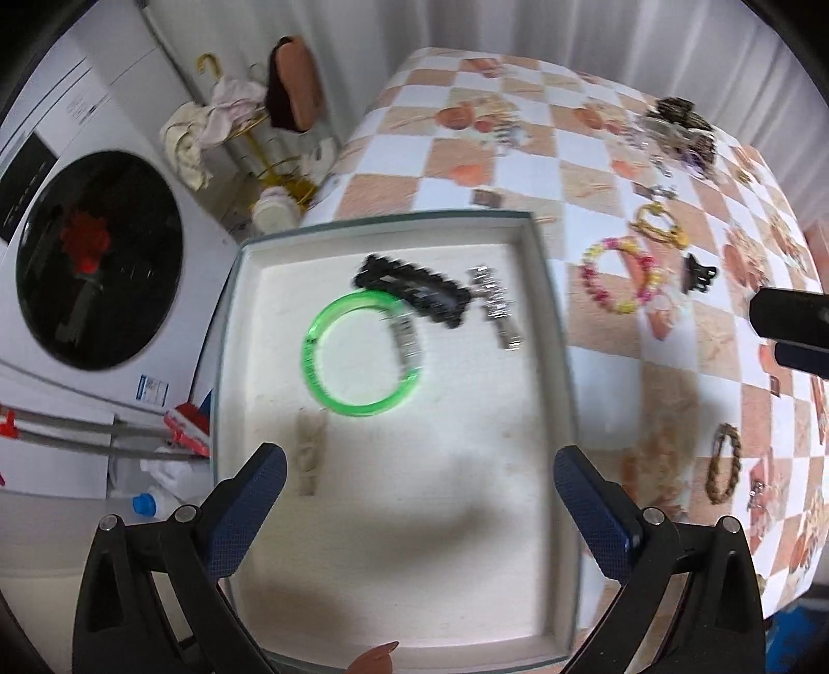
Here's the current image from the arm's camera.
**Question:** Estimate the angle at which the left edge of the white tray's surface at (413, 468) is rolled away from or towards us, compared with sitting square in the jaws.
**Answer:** Away from us by 5 degrees.

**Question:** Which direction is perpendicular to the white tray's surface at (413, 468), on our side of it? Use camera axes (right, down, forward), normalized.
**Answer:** x=-0.08, y=-0.33, z=-0.94

